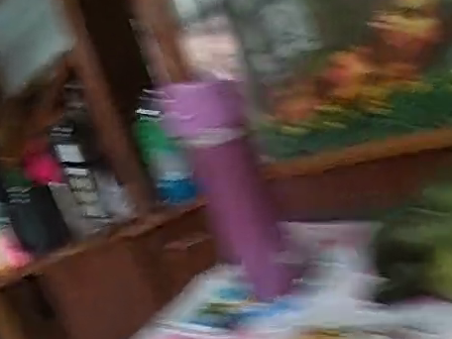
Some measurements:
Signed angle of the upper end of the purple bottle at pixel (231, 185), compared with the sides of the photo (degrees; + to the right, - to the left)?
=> -22
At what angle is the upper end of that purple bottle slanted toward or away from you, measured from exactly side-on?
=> Toward by 7°.
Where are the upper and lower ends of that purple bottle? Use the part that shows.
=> (187, 74) and (277, 297)
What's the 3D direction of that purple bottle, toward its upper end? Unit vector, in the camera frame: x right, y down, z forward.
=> x=-0.38, y=-0.92, z=-0.10
